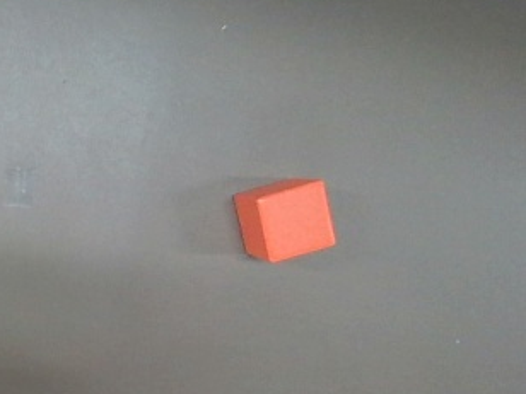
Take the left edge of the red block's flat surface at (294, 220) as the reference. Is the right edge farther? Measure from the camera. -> yes
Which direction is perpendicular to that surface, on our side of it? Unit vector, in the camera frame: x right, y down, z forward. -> x=0.41, y=0.05, z=-0.91
